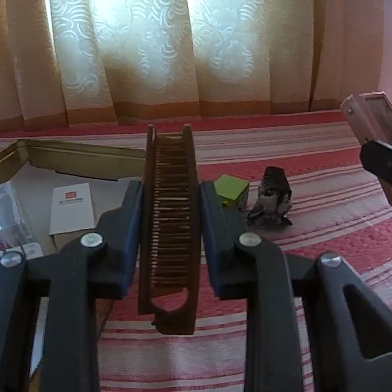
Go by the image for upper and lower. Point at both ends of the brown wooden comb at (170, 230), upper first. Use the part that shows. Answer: (171, 124) and (170, 334)
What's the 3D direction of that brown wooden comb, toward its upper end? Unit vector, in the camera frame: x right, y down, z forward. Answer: (-0.05, -0.91, 0.42)
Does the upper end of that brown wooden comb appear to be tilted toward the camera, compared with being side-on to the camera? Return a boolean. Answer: false
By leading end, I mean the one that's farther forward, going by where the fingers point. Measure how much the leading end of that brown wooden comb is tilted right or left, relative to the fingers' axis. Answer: 0°
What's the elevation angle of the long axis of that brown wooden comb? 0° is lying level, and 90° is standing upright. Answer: 29°
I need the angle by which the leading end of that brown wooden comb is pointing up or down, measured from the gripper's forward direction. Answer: 34° up
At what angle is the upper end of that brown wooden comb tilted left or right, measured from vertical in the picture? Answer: 0°
